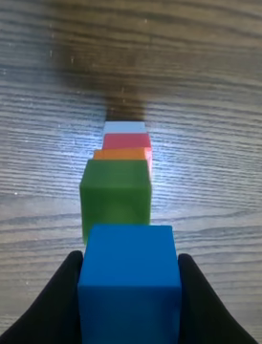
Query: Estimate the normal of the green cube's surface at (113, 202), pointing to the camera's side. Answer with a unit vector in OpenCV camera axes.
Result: (-0.01, 0.31, -0.95)
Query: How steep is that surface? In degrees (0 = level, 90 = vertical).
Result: 4 degrees
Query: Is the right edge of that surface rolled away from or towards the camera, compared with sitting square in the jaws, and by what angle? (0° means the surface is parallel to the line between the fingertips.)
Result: 0 degrees
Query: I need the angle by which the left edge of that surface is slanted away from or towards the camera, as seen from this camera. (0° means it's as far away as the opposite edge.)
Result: 4 degrees away
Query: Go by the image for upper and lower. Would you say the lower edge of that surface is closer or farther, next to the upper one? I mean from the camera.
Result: farther
